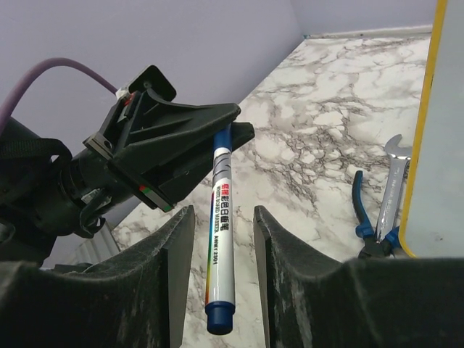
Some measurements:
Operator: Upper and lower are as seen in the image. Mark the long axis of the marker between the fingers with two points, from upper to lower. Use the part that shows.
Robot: (223, 125) and (220, 334)
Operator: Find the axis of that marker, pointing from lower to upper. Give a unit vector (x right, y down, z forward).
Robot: (-0.02, -0.61, 0.79)
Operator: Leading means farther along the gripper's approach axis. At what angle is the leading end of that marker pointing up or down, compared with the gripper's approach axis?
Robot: Down by 11°
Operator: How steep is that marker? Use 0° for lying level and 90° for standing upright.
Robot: 6°
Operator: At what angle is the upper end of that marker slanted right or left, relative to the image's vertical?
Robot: Right by 1°
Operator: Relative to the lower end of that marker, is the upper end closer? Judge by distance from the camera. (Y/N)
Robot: N
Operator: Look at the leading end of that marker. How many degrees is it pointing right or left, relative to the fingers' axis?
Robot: Left by 1°
